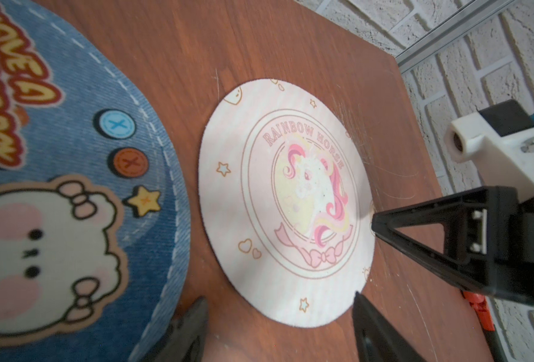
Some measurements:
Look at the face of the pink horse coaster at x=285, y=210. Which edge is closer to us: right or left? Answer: The left edge
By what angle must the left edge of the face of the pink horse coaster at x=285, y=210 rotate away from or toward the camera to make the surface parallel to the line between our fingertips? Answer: Turn it 37° away from the camera
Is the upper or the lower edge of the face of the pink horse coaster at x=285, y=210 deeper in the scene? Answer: The upper edge
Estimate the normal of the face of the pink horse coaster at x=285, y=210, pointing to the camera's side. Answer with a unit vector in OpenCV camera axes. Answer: x=0.54, y=-0.27, z=-0.80
